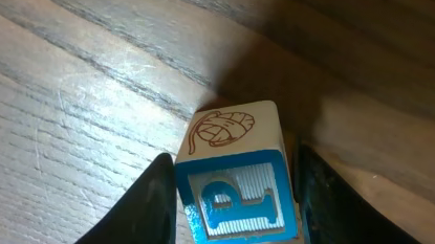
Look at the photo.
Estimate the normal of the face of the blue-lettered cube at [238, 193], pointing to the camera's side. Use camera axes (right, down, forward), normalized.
x=-0.05, y=0.37, z=-0.93
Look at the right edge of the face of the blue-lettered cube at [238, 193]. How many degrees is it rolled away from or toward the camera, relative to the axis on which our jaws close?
1° toward the camera.
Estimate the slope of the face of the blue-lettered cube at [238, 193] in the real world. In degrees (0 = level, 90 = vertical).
7°.
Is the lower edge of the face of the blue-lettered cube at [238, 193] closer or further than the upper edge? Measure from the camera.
Further.
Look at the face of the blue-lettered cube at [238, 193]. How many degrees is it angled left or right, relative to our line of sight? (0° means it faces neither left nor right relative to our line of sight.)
0°.
